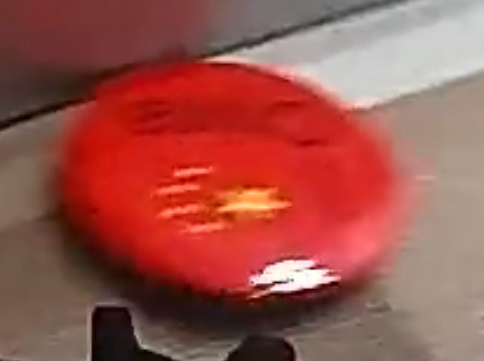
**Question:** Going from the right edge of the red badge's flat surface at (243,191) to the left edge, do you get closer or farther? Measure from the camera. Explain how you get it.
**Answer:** Normal (right, down, forward): x=0.19, y=-0.71, z=-0.68
Result: Closer

